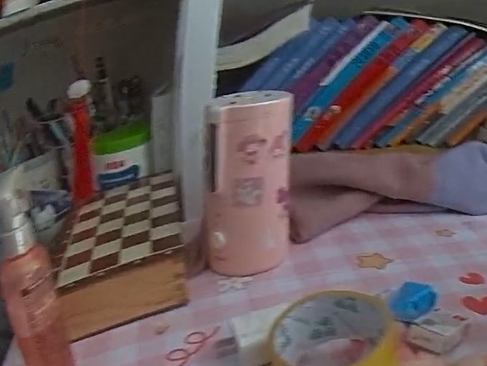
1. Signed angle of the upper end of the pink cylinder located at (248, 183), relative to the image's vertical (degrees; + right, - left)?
2
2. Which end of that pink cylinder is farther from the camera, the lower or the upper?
The lower end.
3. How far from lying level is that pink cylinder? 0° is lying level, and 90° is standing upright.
88 degrees.
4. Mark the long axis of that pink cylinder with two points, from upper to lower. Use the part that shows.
(255, 91) and (247, 275)
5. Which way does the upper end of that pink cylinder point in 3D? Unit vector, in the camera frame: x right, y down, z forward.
(-0.03, -0.95, -0.30)
